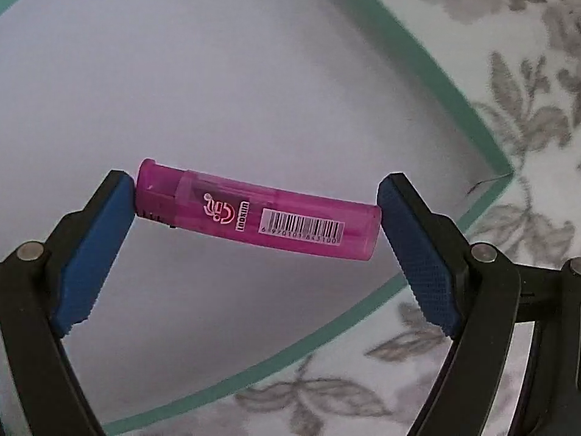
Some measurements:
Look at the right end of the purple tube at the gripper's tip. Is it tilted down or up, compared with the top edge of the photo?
Down.
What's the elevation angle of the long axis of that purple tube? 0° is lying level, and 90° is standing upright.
5 deg.
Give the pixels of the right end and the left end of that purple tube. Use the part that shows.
<378, 236> and <135, 184>
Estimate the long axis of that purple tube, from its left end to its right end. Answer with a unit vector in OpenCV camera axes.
[0.98, 0.20, 0.08]
